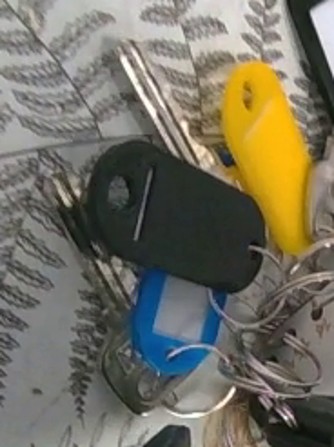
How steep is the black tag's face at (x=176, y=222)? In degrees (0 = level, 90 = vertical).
2 deg
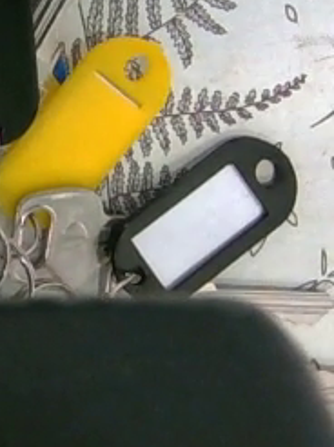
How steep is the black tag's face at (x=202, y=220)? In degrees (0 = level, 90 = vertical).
6 deg
